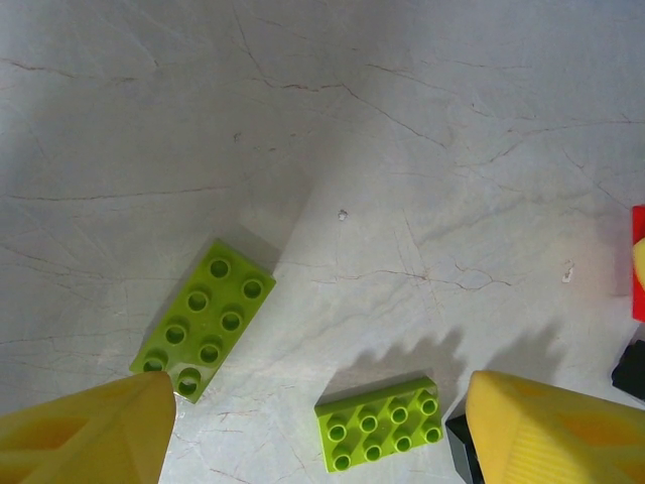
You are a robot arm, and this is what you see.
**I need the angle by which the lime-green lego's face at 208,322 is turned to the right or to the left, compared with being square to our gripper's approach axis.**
11° right.

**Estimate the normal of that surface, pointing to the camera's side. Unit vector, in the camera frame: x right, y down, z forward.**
(0.19, 0.06, -0.98)

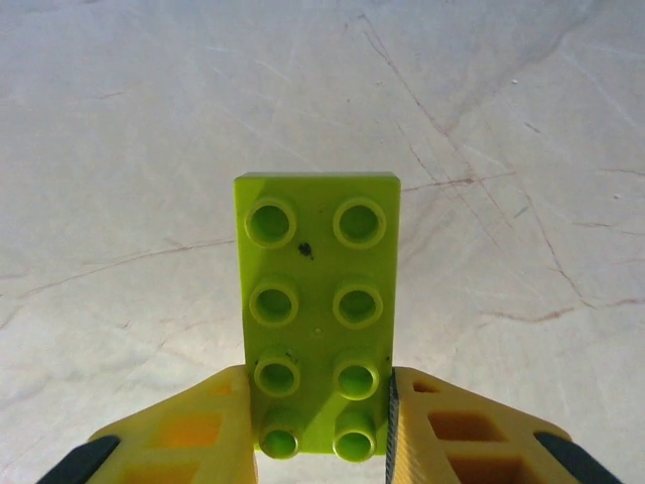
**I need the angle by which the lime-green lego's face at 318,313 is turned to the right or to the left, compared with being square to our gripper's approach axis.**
2° left.

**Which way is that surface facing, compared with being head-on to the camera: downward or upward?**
Down.

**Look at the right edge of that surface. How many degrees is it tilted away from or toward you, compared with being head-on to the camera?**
3° toward.

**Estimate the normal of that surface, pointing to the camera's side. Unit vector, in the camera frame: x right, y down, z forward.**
(-0.04, 0.21, -0.98)

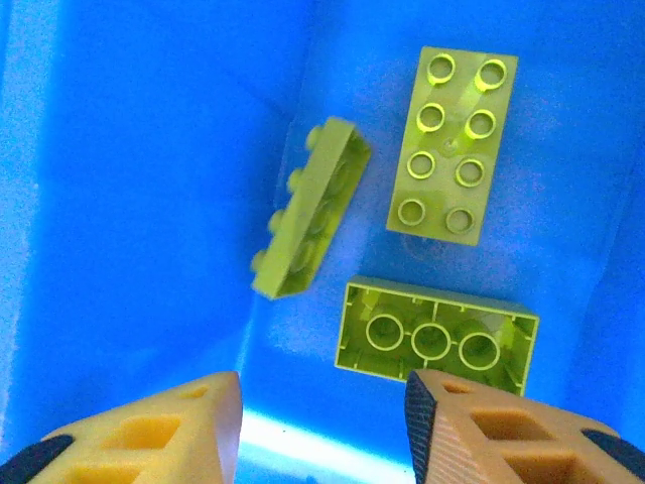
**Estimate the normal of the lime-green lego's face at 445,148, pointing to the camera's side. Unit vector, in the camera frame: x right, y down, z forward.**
(-0.17, 0.09, -0.98)

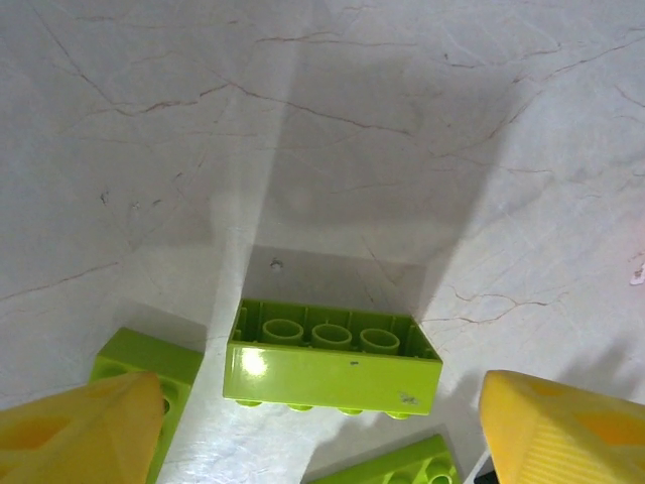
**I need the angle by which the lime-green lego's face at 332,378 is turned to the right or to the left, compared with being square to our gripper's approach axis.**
3° right.

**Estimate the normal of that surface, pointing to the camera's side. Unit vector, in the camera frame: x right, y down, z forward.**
(0.07, 0.21, -0.97)

